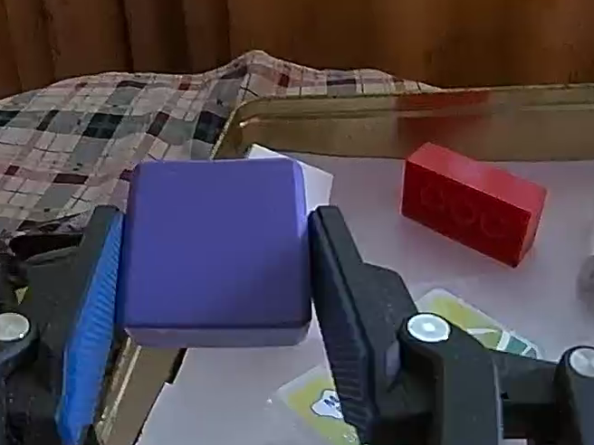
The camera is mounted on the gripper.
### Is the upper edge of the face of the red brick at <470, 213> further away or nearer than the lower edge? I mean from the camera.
Nearer.

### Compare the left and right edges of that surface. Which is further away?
Left.

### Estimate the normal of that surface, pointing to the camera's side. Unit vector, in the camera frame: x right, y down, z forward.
x=-0.69, y=0.48, z=-0.55

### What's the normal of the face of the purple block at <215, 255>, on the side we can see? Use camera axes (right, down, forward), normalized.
x=0.05, y=-0.39, z=-0.92

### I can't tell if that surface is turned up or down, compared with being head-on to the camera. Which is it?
Up.

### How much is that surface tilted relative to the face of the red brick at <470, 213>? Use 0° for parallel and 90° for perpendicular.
74°.

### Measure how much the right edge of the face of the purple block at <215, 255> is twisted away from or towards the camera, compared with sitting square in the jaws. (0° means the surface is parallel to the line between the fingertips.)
Towards by 5°.

